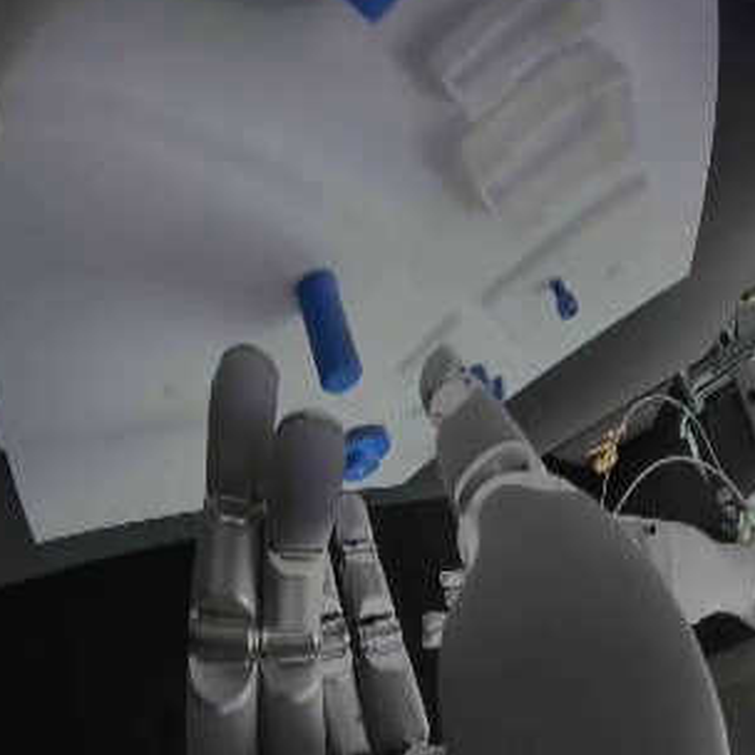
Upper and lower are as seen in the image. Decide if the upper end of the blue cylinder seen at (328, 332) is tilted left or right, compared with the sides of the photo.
Left
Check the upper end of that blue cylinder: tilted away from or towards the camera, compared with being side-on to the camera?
Away from the camera
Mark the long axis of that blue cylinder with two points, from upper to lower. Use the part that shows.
(311, 271) and (344, 391)
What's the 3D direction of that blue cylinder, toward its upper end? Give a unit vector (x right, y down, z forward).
(-0.32, -0.81, 0.49)
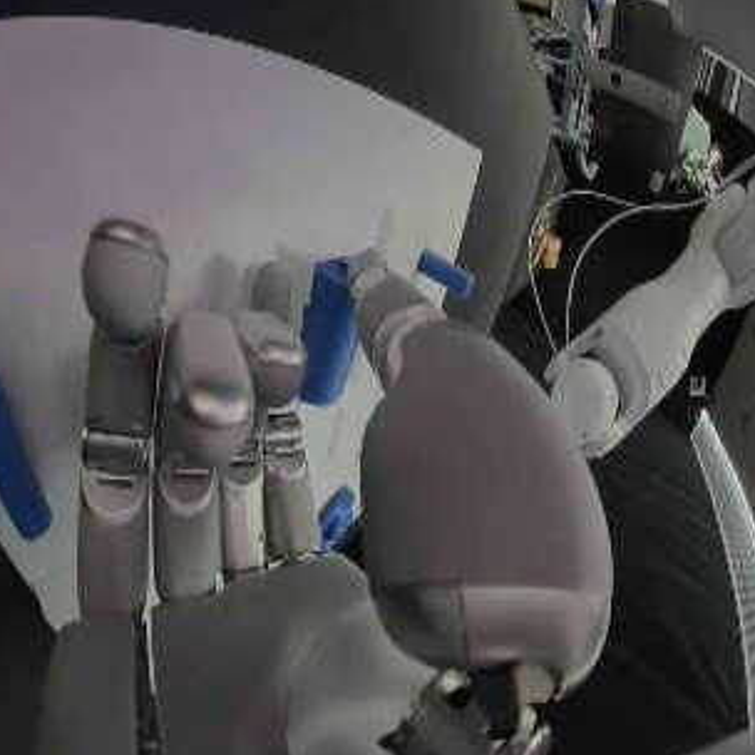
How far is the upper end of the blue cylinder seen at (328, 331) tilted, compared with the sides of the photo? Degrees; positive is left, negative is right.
-2
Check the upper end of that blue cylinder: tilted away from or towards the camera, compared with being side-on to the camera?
Towards the camera
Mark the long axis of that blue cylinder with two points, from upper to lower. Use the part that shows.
(331, 258) and (326, 404)
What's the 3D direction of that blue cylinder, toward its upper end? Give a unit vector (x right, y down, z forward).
(0.12, -0.81, -0.58)
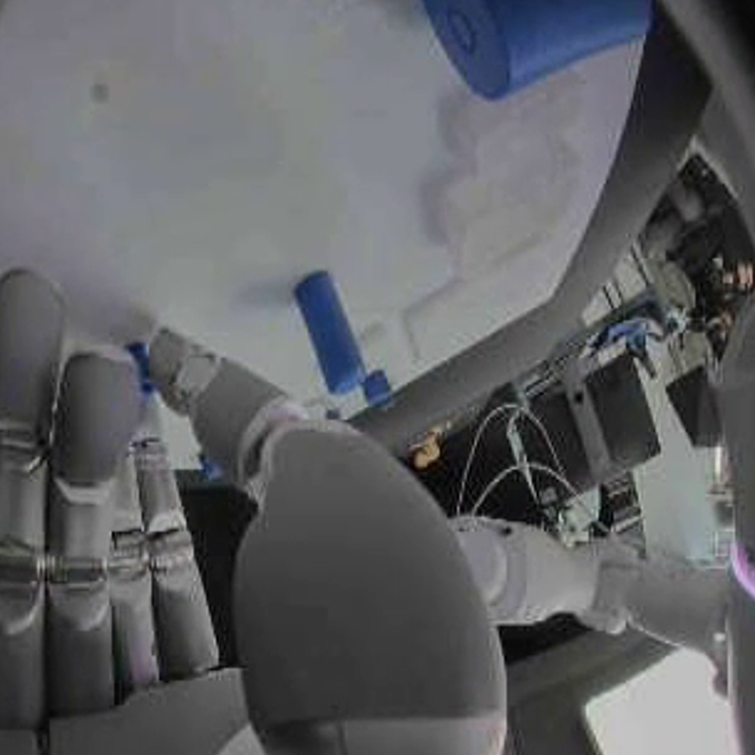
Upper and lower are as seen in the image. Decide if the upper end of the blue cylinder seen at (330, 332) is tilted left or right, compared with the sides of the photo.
Left
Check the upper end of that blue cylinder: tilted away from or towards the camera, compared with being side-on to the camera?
Away from the camera
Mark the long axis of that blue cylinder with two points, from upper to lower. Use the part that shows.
(308, 276) and (350, 389)
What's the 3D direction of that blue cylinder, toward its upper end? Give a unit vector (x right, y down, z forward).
(-0.39, -0.87, 0.31)
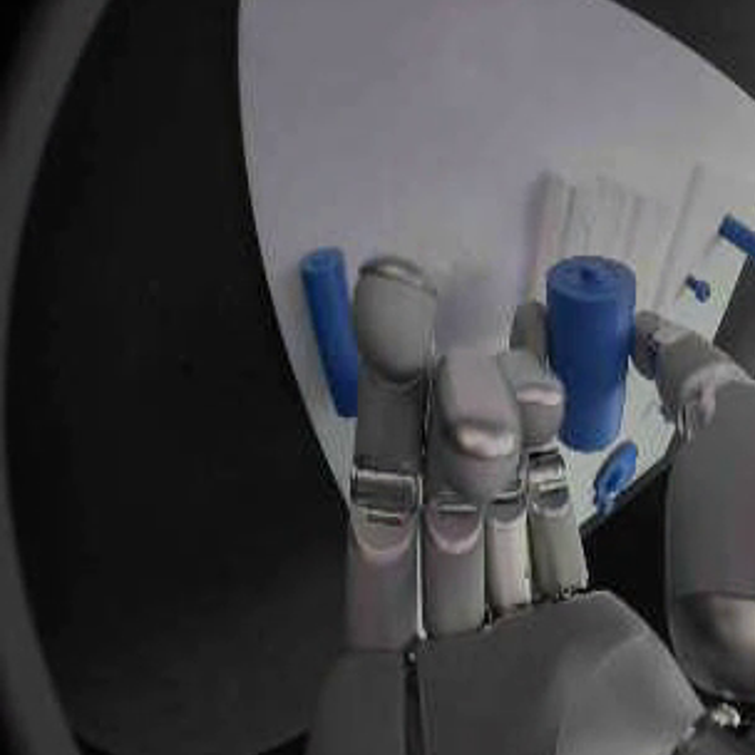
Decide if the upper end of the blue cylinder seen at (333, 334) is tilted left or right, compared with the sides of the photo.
Left
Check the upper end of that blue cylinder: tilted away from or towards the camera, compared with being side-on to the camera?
Towards the camera
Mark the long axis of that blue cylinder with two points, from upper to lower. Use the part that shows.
(319, 248) and (351, 416)
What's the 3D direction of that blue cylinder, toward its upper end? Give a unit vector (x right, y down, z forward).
(-0.16, -0.75, -0.64)
